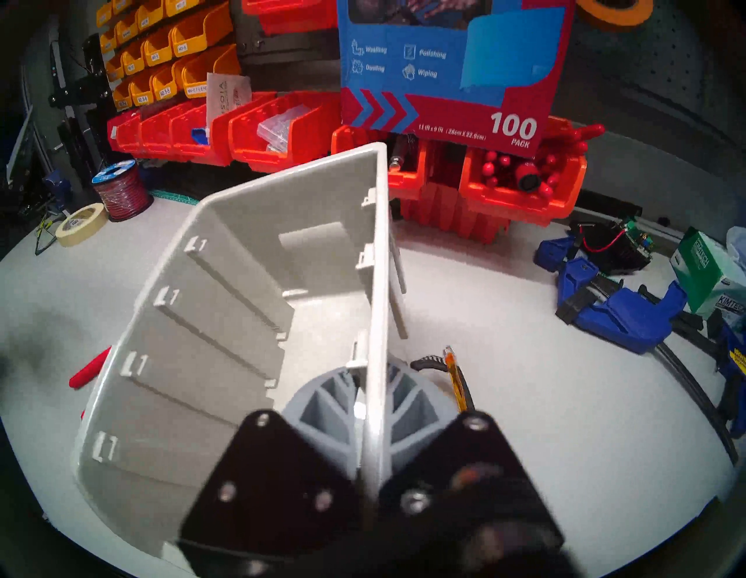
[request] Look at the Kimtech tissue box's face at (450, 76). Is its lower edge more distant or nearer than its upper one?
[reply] more distant
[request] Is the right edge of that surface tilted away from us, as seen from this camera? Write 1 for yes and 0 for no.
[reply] 0
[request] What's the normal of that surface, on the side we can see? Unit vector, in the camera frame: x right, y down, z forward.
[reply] x=-0.36, y=0.72, z=-0.59
